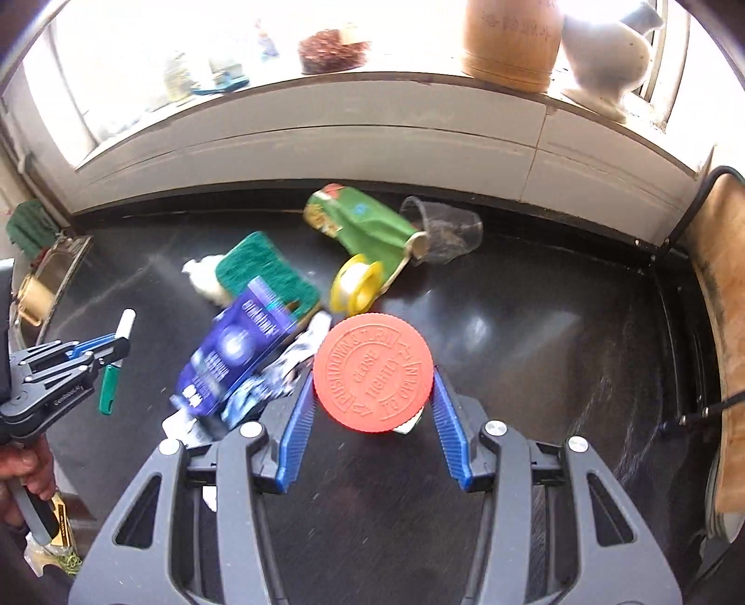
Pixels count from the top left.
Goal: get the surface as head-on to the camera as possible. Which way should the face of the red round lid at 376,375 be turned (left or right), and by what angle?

0 deg

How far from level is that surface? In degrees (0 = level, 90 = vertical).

9 deg

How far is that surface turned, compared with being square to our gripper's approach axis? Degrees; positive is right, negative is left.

-1

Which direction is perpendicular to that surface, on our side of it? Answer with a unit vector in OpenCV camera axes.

[-0.02, -0.36, -0.93]

